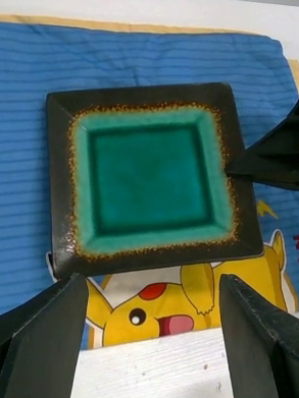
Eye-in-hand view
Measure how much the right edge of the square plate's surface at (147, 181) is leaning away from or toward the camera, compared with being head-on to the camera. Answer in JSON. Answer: {"direction": "away", "degrees": 3}
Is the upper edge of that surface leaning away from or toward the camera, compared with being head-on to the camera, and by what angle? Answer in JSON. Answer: {"direction": "away", "degrees": 22}
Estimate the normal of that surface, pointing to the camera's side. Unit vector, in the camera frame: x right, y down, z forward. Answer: (0.06, -0.34, -0.94)
